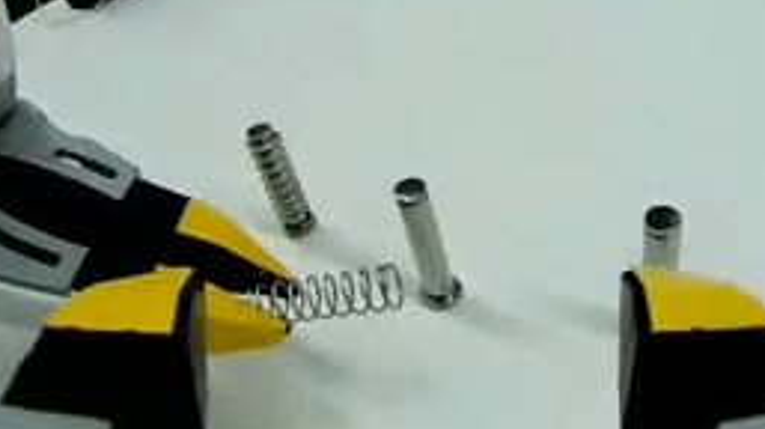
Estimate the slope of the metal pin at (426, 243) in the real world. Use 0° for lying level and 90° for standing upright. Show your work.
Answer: Ends: lower (445, 309); upper (407, 178)
Axis, upper to lower (right, down, forward): [0.23, 0.72, 0.66]
Up: [-0.24, -0.71, -0.66]
Result: 89 deg
